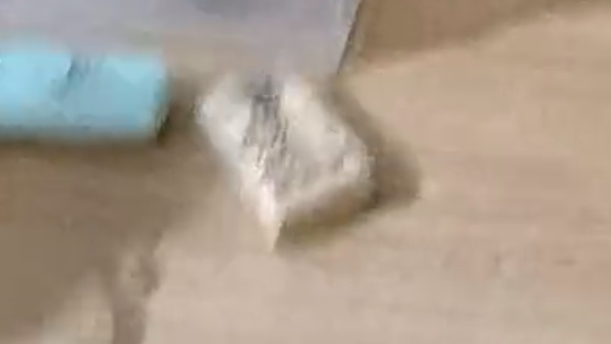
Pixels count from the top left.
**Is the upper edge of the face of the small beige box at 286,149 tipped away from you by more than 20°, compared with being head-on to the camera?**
Yes

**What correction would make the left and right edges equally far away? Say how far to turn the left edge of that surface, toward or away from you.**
Turn it 9° toward me

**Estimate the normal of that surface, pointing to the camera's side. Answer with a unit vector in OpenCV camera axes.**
(-0.11, -0.63, -0.77)

